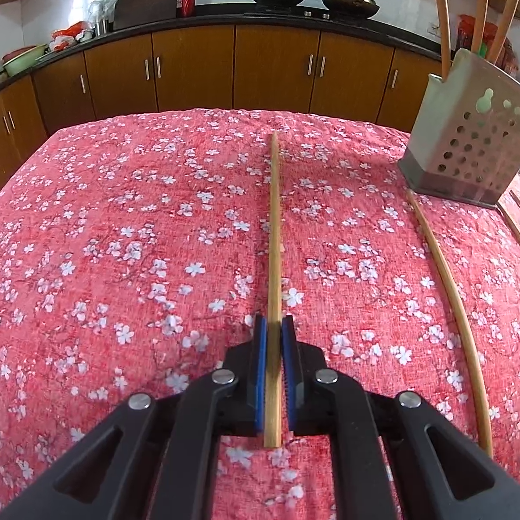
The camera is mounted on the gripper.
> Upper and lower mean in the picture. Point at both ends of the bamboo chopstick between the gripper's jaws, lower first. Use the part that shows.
(x=273, y=447) and (x=275, y=131)
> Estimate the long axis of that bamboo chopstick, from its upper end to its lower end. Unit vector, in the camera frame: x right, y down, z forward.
(-0.04, 0.78, -0.62)
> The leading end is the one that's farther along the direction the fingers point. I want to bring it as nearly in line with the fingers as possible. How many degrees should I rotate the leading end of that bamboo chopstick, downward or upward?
Turn it 36° downward.
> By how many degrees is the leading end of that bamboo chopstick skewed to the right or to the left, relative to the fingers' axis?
1° to the right.
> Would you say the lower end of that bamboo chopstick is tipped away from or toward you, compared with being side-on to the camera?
Toward me.
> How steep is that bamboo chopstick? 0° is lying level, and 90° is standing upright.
0°.
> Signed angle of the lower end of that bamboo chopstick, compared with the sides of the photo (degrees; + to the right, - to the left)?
0
